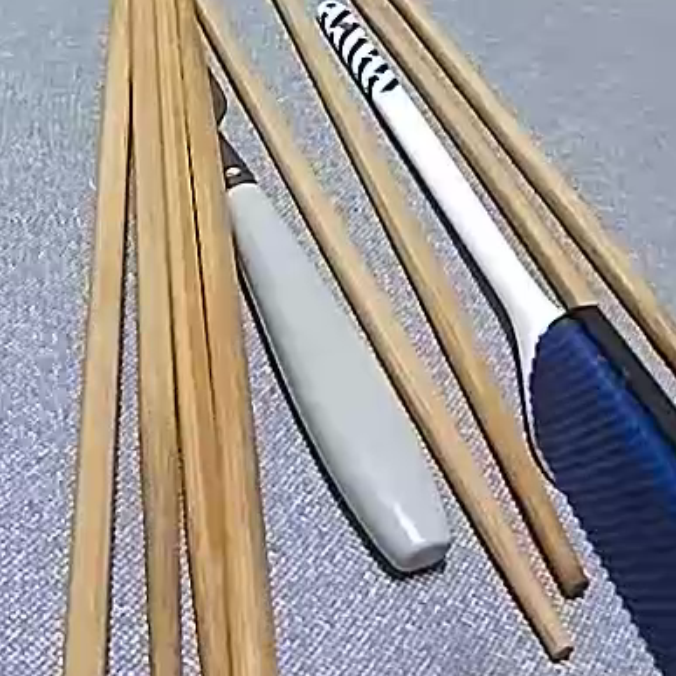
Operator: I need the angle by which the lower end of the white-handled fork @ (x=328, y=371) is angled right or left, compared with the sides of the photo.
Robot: Right by 26°
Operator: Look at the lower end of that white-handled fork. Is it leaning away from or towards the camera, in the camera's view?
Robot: Towards
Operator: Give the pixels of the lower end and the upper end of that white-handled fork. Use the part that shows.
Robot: (x=428, y=573) and (x=226, y=168)
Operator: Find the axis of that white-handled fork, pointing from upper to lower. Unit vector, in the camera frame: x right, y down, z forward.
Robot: [0.38, 0.72, -0.59]
